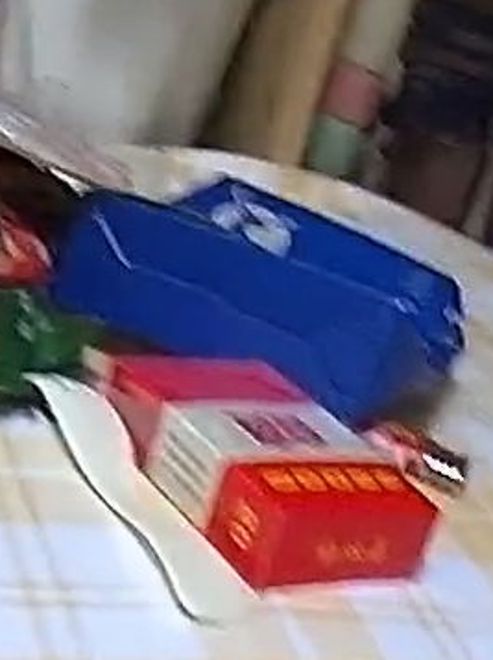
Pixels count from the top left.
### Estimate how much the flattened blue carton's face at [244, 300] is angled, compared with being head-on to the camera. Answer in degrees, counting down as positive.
-3

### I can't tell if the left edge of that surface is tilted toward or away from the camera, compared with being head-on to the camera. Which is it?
away

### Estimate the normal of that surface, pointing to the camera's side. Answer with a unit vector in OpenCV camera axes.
(-0.22, -0.02, -0.98)

